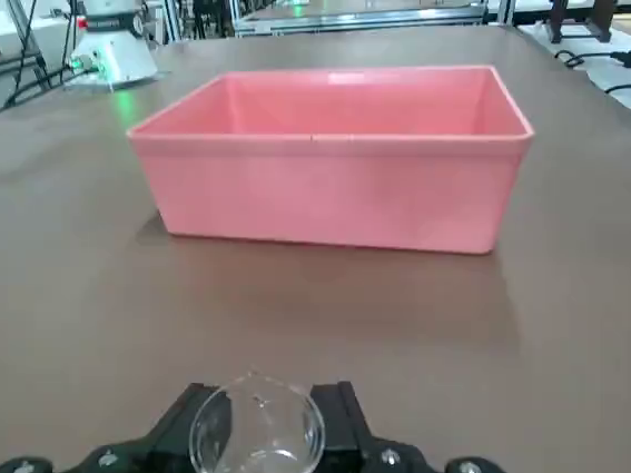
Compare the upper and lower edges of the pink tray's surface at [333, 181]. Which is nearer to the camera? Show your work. Normal (right, down, forward): (-0.19, 0.59, -0.79)
Result: upper
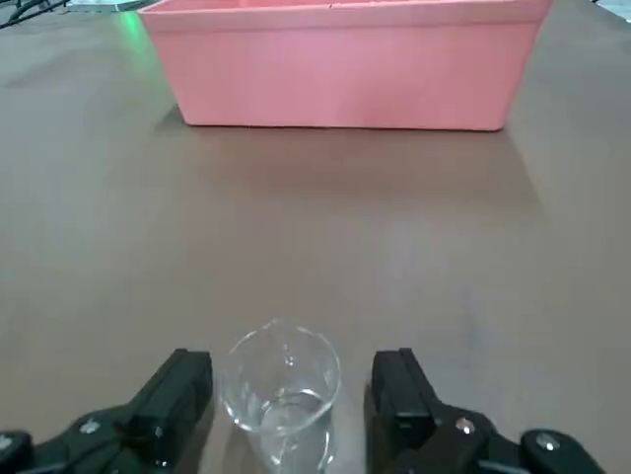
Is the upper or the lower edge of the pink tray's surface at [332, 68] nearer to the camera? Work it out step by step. Normal (right, down, forward): (-0.17, 0.72, -0.67)
Result: upper
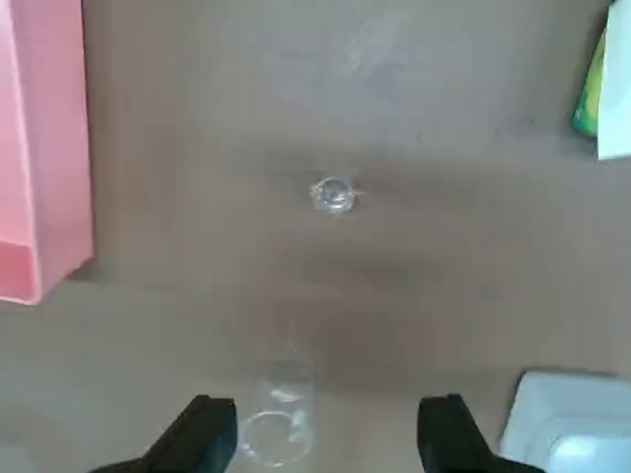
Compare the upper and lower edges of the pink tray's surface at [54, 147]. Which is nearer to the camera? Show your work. Normal (right, down, forward): (0.99, 0.15, 0.02)
Result: upper
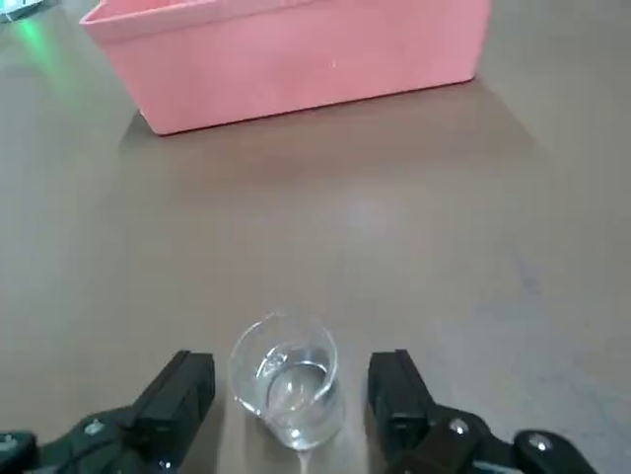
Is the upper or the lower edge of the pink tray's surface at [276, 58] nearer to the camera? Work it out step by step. Normal (right, down, forward): (0.08, 0.78, -0.62)
Result: upper
